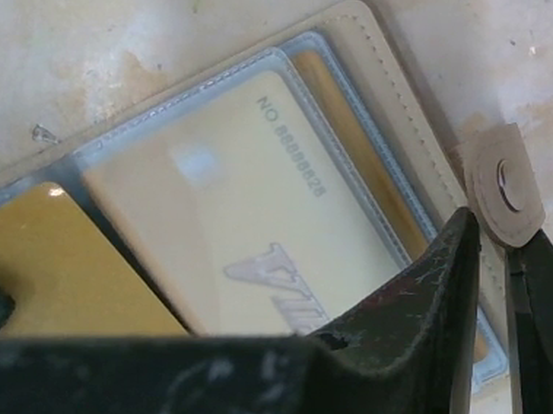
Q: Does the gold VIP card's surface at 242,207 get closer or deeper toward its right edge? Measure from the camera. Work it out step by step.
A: Normal (right, down, forward): [-0.26, 0.27, -0.92]
Result: Closer.
